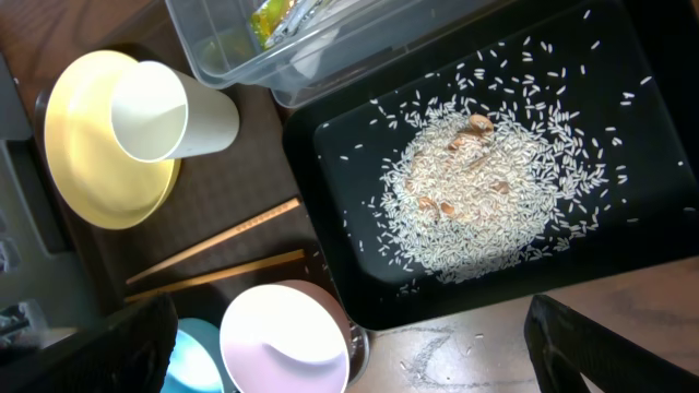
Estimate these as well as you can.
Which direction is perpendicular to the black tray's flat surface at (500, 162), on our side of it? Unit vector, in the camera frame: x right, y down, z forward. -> [-0.30, 0.10, -0.95]
